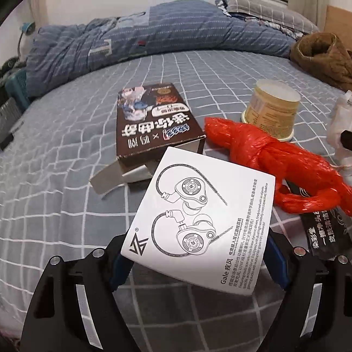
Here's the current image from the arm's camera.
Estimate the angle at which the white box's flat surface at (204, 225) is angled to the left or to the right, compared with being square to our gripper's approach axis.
To the left by 1 degree
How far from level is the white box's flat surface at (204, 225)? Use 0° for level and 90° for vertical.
10 degrees
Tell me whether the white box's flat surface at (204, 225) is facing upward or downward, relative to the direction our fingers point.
Upward
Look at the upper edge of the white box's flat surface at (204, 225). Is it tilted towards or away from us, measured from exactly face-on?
Away from us
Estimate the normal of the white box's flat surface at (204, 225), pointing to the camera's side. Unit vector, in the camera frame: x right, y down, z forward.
x=-0.12, y=-0.47, z=-0.87
